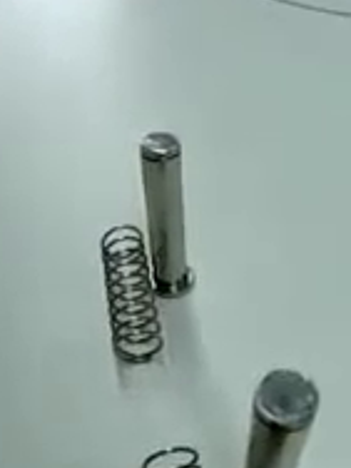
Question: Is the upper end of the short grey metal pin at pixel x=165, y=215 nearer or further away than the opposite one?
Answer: nearer

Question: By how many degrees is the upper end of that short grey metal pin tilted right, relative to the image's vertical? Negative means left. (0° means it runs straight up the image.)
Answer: -5

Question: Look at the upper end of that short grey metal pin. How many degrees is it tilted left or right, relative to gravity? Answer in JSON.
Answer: {"direction": "none", "degrees": 0}

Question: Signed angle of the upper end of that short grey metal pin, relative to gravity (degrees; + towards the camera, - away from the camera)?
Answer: 1

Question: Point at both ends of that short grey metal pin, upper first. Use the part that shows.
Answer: x=158, y=132 and x=172, y=297

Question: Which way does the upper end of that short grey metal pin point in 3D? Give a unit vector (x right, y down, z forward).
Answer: [-0.06, -0.73, -0.68]

